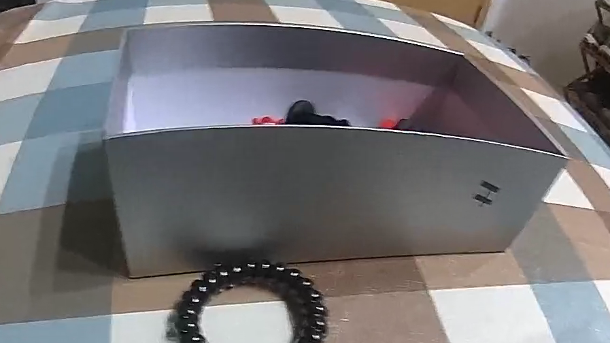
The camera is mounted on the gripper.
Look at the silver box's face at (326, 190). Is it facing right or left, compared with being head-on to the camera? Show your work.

Normal (right, down, forward): (0.24, 0.62, -0.75)
Result: right

